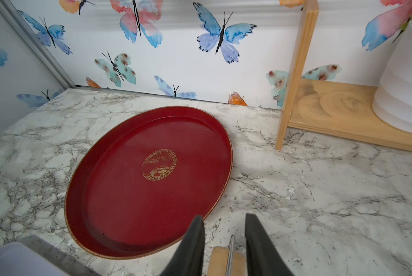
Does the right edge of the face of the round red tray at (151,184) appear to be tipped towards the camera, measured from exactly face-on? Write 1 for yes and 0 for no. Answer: 1
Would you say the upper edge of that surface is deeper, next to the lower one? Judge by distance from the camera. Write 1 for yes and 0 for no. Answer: 1
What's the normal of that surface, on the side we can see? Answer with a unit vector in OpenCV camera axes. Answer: (-0.14, -0.67, -0.72)
